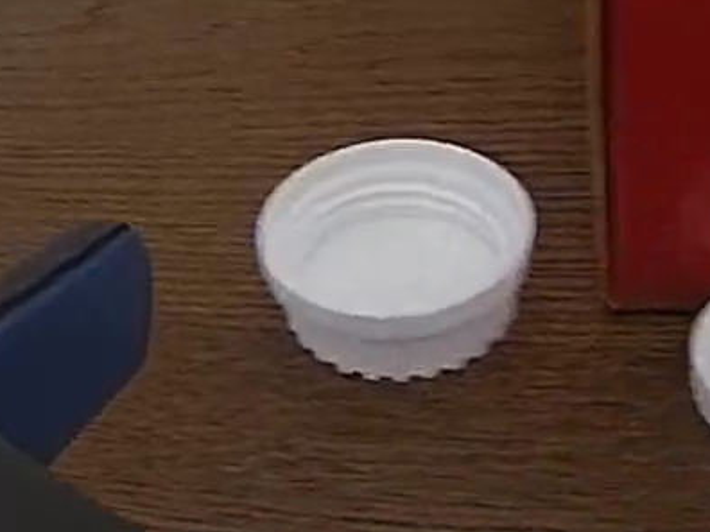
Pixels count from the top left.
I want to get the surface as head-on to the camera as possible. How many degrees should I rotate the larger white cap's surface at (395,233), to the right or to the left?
turn it 8 deg right

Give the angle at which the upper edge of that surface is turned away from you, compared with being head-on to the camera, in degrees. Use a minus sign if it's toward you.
46

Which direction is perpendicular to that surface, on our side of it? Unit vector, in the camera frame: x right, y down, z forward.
x=-0.12, y=-0.70, z=-0.70

